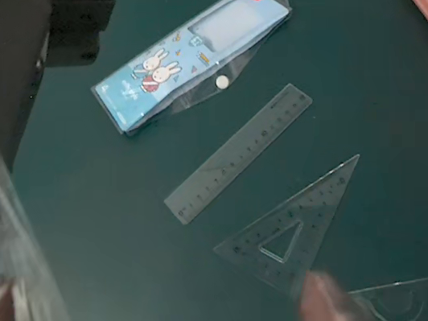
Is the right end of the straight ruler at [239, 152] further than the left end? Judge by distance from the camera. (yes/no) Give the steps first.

Ends: right [303, 90]; left [173, 215]
Axis, left to right (right, down, forward): x=0.73, y=-0.63, z=0.27
Result: yes

